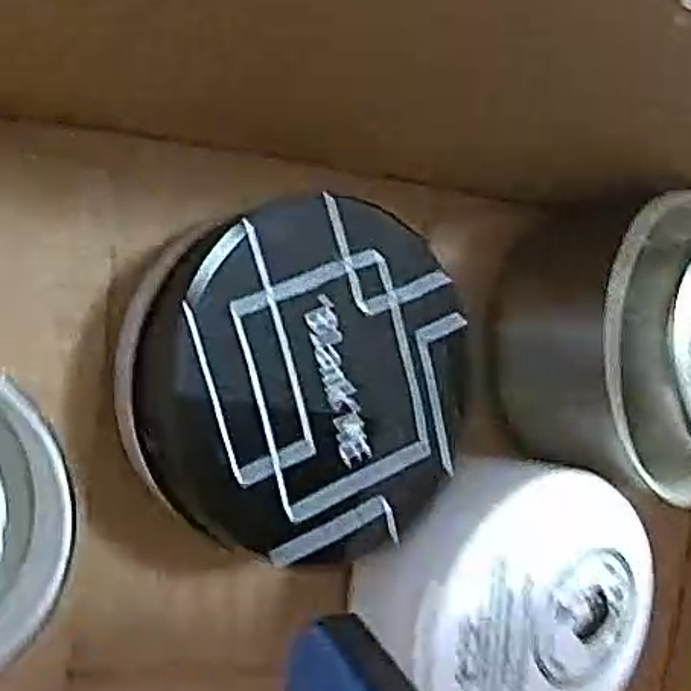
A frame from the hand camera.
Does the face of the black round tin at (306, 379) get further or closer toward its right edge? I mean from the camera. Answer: further
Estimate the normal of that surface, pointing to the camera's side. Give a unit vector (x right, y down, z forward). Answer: (0.52, -0.02, -0.85)
